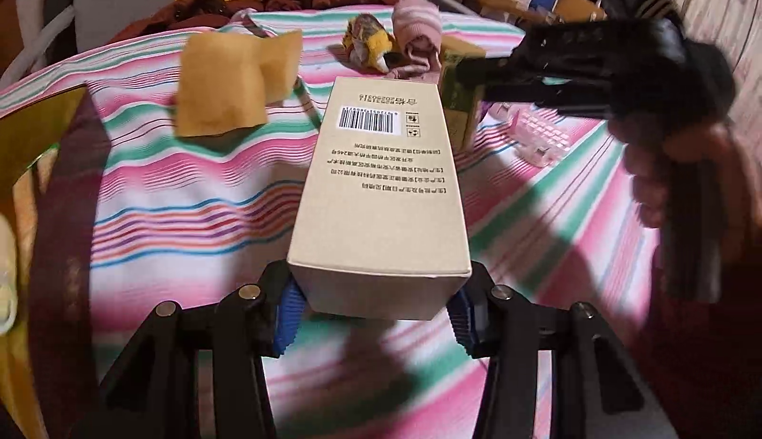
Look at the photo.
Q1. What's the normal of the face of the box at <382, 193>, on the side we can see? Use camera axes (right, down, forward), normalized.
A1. x=0.06, y=-0.52, z=-0.85

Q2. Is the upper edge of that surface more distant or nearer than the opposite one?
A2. more distant

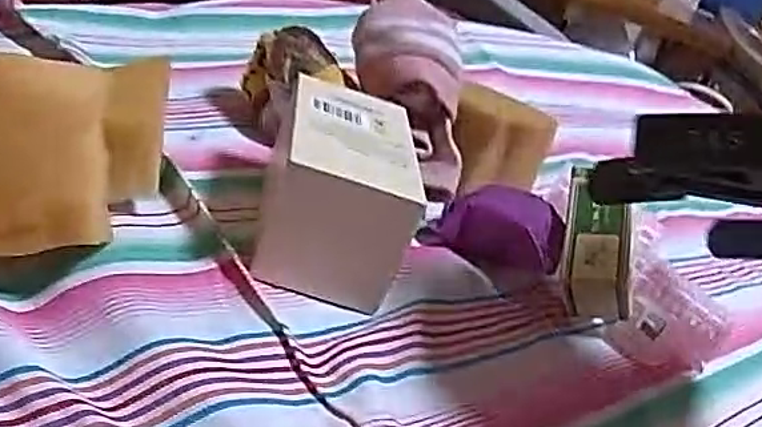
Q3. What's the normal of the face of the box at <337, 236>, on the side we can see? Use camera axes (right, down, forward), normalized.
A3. x=0.04, y=0.46, z=-0.89

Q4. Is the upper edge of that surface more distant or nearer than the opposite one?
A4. nearer

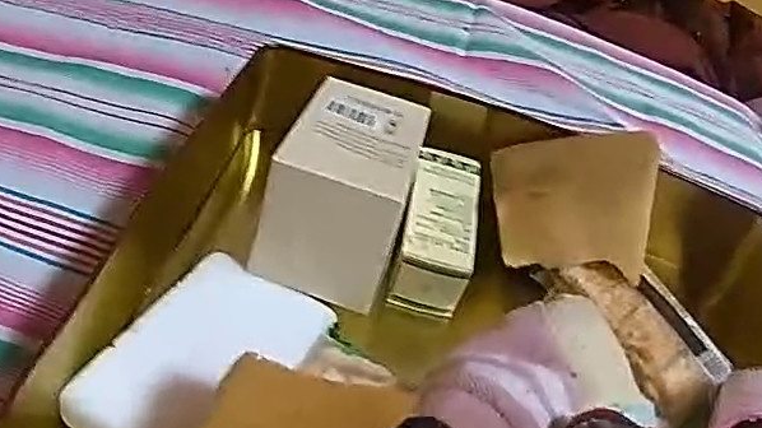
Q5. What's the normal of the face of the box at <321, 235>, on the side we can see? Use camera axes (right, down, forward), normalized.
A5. x=-0.15, y=0.43, z=-0.89

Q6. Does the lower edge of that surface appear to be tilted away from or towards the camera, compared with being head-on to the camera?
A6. away

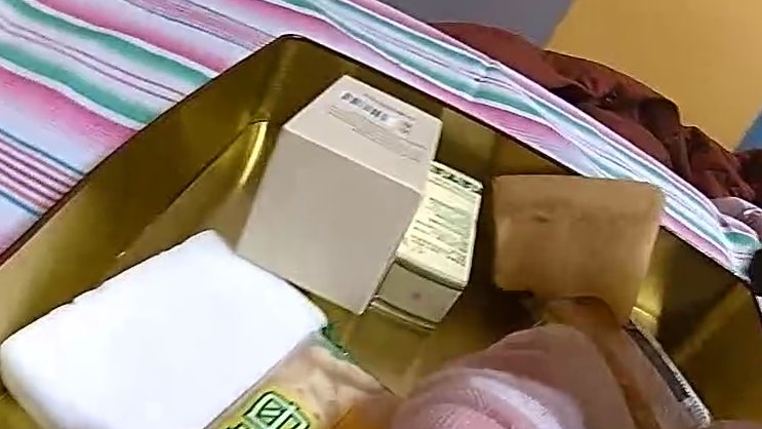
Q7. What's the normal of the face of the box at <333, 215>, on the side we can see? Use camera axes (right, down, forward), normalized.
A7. x=-0.13, y=0.35, z=-0.93

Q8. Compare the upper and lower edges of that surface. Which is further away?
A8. lower

